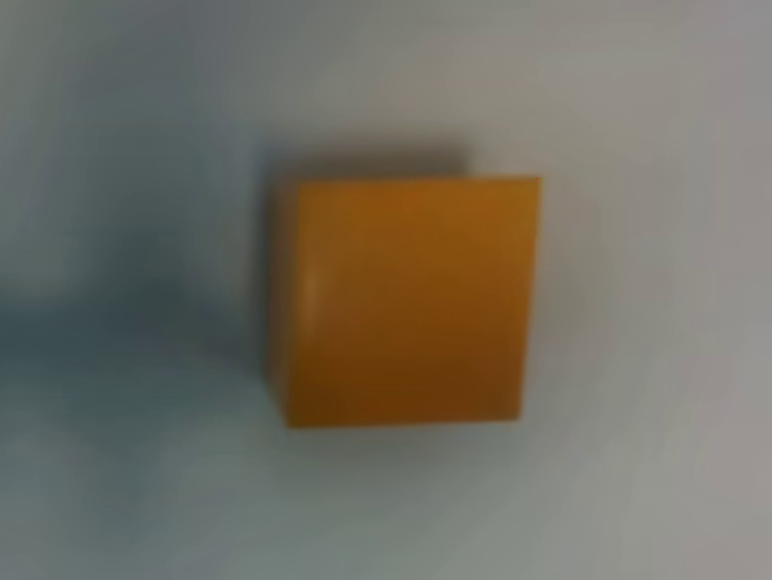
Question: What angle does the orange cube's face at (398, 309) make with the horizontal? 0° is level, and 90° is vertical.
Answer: 3 deg

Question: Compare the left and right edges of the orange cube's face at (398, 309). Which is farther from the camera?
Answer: right

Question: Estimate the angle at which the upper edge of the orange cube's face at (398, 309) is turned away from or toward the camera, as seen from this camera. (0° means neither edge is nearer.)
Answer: toward by 7 deg

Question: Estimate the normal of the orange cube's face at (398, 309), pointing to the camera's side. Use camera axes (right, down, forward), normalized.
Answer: [0.20, 0.11, -0.97]

